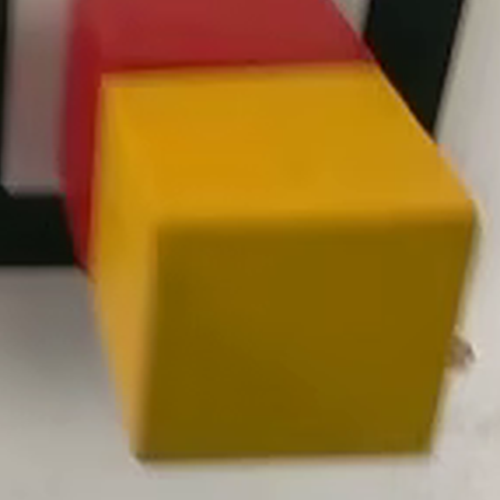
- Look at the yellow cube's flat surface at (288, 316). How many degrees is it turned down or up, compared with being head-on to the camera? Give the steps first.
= Normal (right, down, forward): (0.23, 0.52, -0.82)
Result: 35 degrees down
